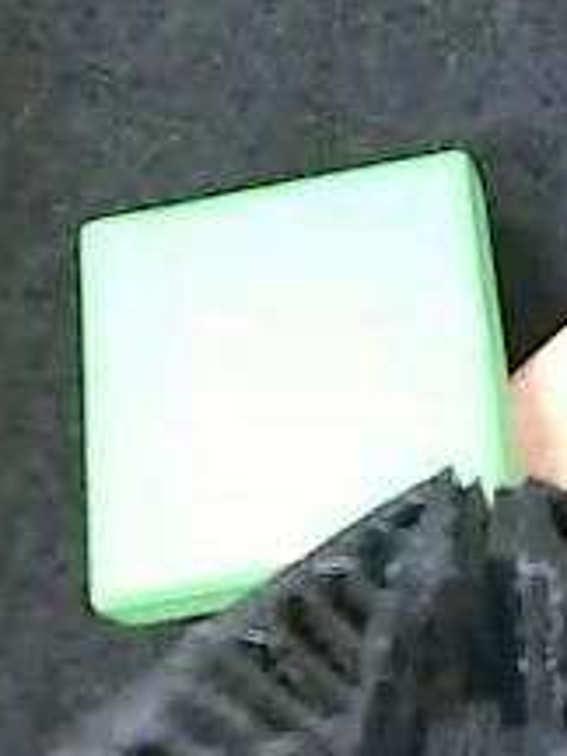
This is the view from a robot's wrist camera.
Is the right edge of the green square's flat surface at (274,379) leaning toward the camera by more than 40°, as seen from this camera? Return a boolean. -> false
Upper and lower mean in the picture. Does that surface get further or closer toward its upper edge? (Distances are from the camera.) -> further
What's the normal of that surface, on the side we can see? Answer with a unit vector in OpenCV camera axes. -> [-0.29, -0.27, -0.92]
